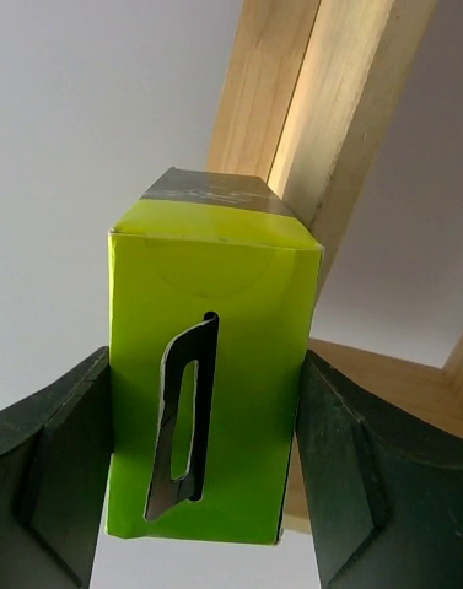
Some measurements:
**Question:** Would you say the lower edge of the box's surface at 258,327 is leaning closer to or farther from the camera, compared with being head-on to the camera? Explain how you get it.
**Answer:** Normal (right, down, forward): [0.05, 0.29, -0.95]
Result: Farther from the camera.

